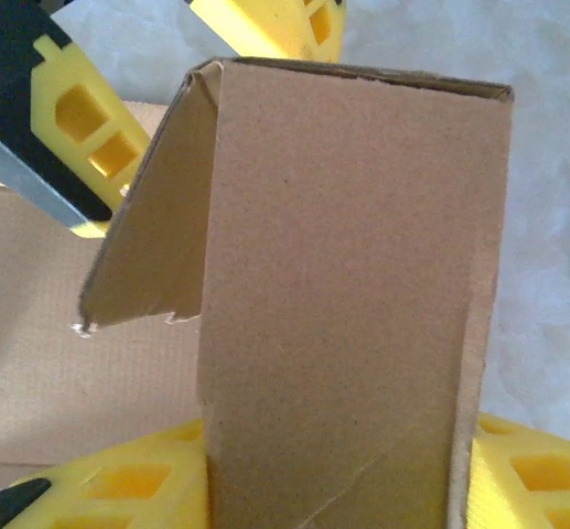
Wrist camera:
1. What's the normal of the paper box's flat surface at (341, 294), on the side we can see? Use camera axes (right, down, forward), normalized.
[-0.01, 0.04, -1.00]
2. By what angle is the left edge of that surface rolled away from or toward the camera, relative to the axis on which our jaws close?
Toward by 6°.
